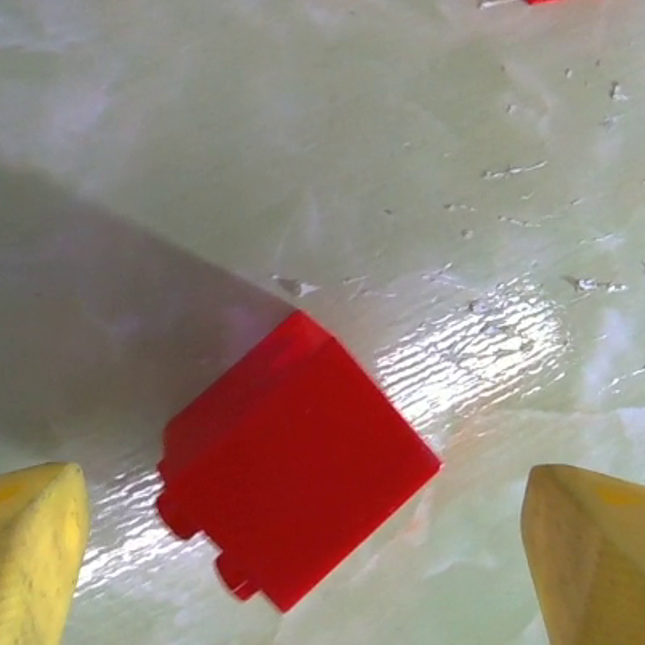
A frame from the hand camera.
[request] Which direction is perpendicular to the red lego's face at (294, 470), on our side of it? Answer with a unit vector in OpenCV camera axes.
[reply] [0.14, 0.09, -0.99]
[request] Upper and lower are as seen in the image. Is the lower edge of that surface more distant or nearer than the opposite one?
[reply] more distant
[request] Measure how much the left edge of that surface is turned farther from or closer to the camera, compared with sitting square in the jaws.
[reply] closer by 7 degrees
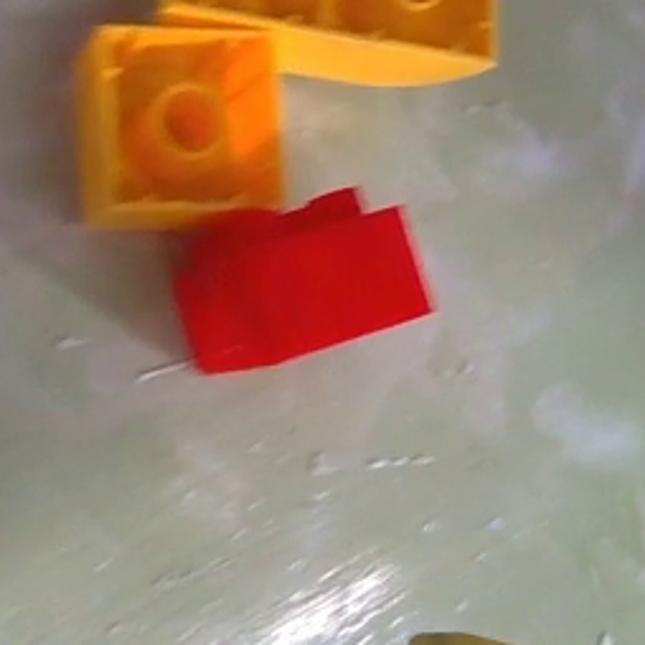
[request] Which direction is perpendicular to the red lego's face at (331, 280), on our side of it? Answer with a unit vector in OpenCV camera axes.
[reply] [0.42, -0.12, -0.90]
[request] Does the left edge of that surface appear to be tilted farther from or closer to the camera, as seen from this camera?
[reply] closer
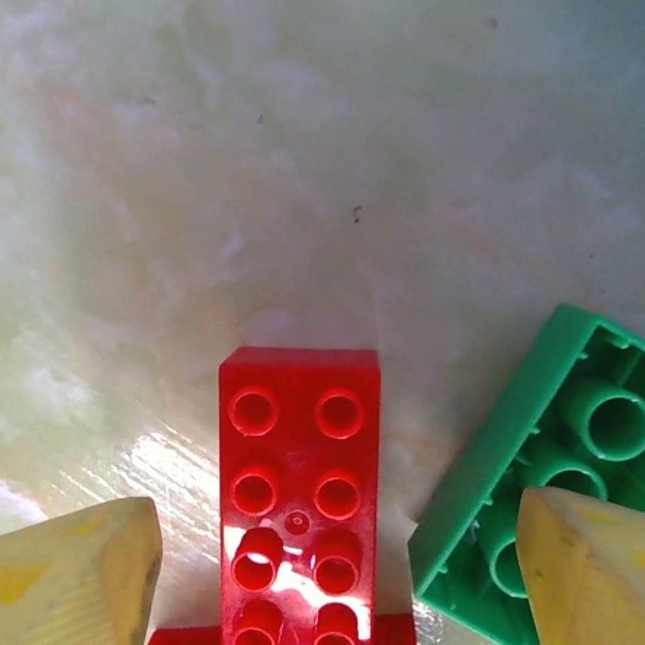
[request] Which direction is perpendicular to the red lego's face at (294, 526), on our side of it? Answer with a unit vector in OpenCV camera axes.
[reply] [-0.04, 0.15, -0.99]
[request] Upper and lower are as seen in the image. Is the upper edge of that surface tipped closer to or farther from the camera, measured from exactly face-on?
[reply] closer
